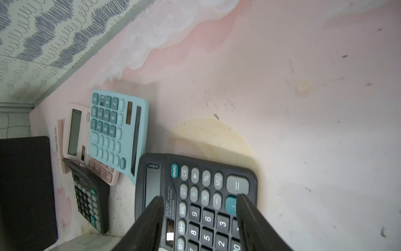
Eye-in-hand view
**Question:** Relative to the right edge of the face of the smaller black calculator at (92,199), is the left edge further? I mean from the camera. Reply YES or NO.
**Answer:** YES

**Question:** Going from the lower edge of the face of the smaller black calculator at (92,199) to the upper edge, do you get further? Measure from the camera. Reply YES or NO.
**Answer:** NO

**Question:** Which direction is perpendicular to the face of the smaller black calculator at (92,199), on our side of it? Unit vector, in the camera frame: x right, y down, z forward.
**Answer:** x=-0.48, y=0.18, z=-0.86

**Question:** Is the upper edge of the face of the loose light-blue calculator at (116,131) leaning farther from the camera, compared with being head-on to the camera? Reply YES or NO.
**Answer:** NO

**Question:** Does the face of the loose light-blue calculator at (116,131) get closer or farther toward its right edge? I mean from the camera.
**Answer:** closer

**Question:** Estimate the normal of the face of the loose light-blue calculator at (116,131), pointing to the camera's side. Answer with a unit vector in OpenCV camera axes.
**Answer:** x=-0.41, y=0.07, z=-0.91

